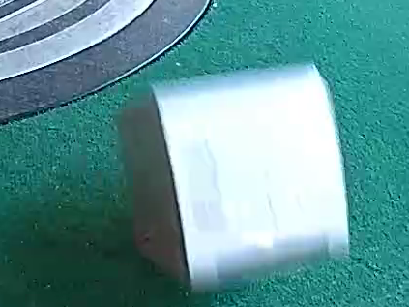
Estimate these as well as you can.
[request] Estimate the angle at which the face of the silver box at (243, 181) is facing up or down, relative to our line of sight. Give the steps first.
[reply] Normal (right, down, forward): [0.31, -0.25, -0.92]
Result: 12° up
